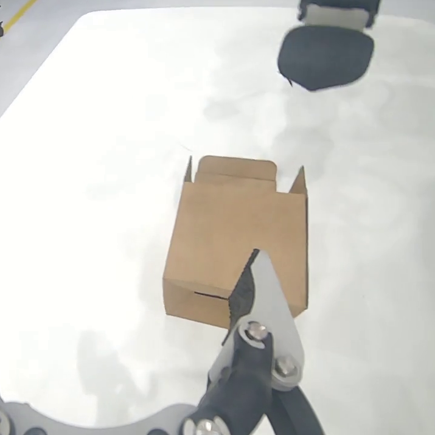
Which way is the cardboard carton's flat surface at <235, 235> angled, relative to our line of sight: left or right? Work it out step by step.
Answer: Normal (right, down, forward): x=0.12, y=-0.54, z=-0.83
Result: right
